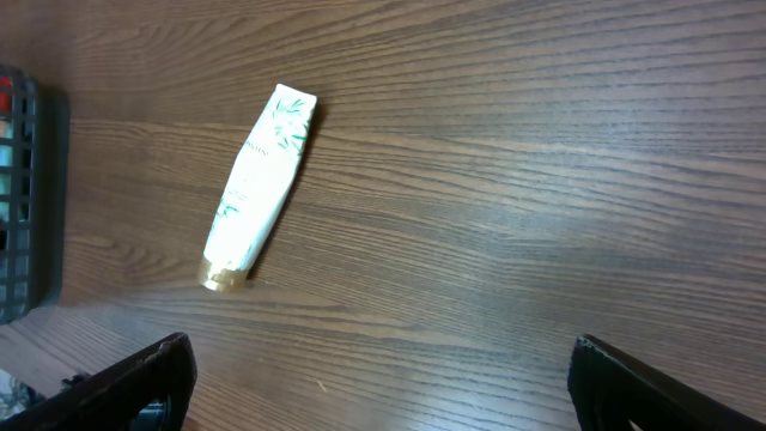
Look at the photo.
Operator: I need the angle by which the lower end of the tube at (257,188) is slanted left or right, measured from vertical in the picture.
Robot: left by 23°
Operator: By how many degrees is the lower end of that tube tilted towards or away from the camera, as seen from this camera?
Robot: away from the camera by 6°
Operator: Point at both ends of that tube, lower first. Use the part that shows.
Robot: (214,290) and (299,89)
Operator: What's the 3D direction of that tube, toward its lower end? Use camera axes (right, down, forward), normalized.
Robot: (-0.40, 0.92, 0.04)
